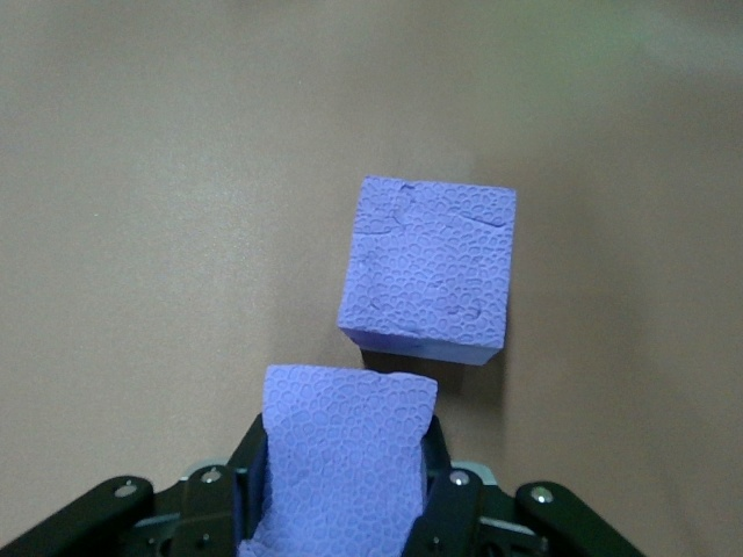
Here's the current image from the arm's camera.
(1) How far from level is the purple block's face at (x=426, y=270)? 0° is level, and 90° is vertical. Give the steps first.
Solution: Normal (right, down, forward): [-0.06, -0.23, -0.97]
Up: [0.07, -0.28, -0.96]
Result: 8°
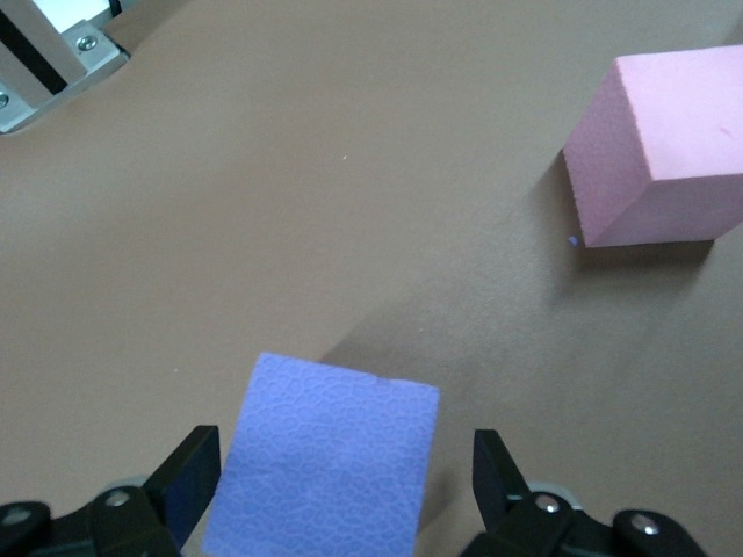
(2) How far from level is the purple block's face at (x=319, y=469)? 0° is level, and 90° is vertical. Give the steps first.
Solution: Normal (right, down, forward): [-0.03, -0.38, -0.92]
Up: [-0.05, -0.35, -0.93]
Result: 2°
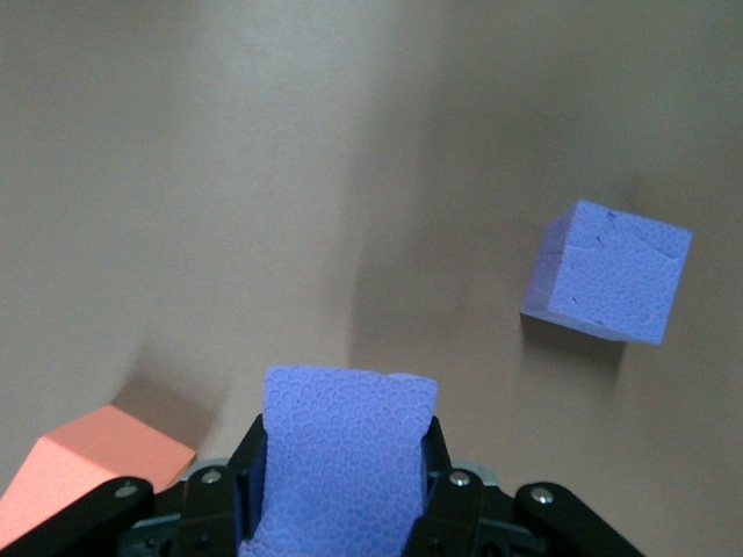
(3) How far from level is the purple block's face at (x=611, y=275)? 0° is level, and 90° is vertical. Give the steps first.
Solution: Normal (right, down, forward): [-0.05, -0.05, -1.00]
Up: [0.08, -0.07, -0.99]
Result: 8°
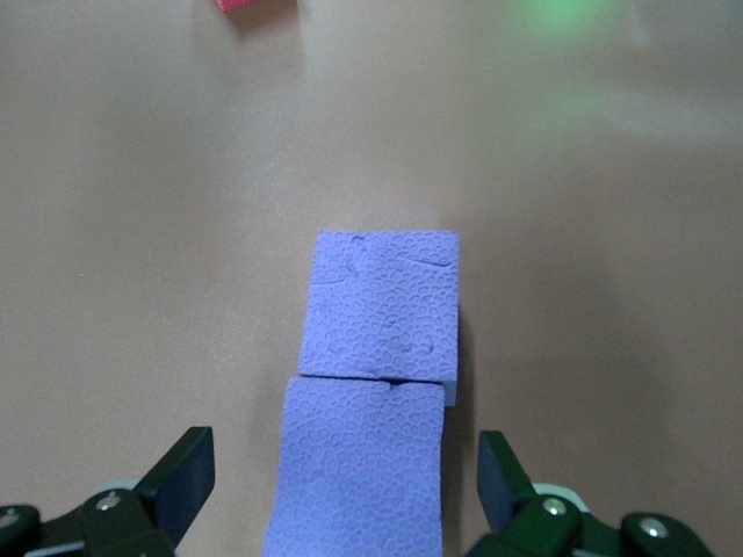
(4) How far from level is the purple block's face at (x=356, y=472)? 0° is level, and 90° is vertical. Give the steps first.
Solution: Normal (right, down, forward): [-0.05, -0.47, -0.88]
Up: [0.04, -0.40, -0.91]
Result: 7°
